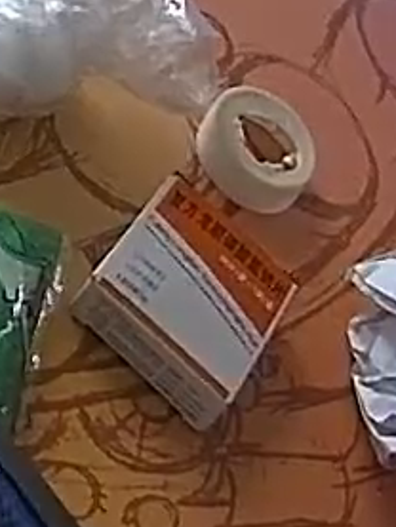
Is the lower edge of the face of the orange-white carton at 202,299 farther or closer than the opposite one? Closer
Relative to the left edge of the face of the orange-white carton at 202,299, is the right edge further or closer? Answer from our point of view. Further
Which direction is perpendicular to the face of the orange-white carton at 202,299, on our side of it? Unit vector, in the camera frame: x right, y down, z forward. [0.48, -0.51, -0.71]
